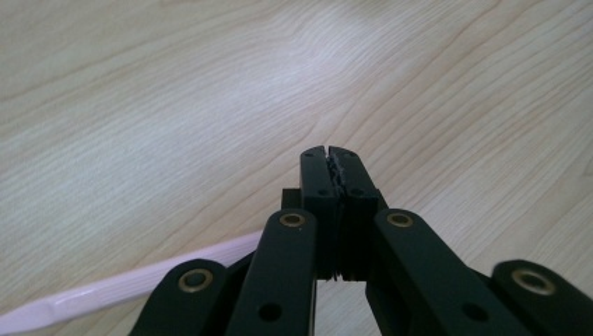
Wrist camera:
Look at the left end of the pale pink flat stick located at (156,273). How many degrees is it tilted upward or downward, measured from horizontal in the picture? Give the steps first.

Ends: left (0,330); right (262,235)
Result: 20 deg down.

